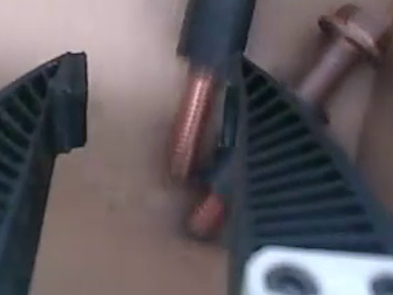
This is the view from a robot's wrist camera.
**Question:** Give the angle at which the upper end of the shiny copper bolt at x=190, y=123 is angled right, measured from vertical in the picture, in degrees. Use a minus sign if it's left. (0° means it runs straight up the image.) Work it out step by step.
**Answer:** Ends: upper x=203, y=68; lower x=176, y=181
Result: 14

